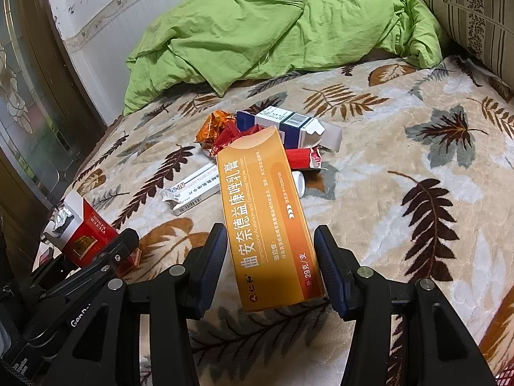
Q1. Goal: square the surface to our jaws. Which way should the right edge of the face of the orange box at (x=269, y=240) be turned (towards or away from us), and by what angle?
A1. turn it away from us by 17 deg

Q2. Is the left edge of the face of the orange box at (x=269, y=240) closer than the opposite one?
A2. no

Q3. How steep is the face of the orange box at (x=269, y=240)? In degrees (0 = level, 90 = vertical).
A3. 22 deg

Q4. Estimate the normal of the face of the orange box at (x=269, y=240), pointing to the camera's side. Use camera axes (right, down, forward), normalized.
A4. [-0.34, -0.32, -0.89]

